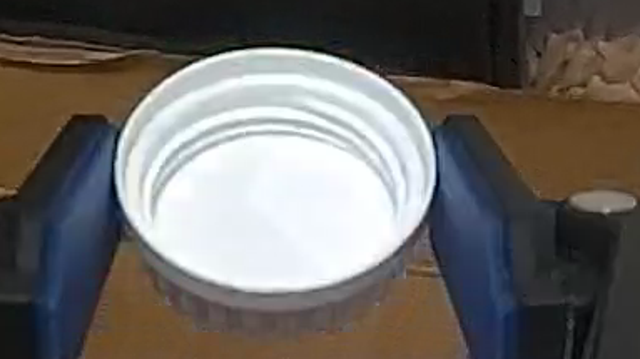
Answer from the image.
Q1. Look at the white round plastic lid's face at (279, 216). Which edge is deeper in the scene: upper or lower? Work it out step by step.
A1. Normal (right, down, forward): (0.00, -0.60, -0.80)
Result: Upper

